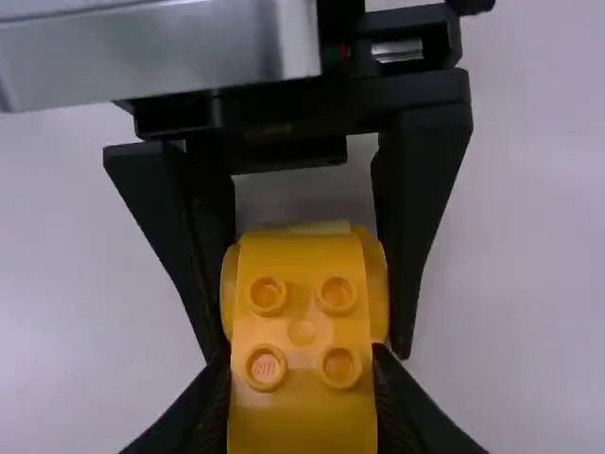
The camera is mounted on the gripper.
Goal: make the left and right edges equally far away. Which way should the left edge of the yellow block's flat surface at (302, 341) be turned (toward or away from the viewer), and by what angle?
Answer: Turn it toward the viewer by 2 deg.
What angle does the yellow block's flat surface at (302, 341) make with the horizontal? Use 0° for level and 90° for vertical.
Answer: 4 deg.
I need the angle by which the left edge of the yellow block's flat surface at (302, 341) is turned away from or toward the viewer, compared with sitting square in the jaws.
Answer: Away by 1 deg.
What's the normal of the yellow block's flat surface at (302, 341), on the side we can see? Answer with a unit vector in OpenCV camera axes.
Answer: (-0.03, -0.40, -0.92)
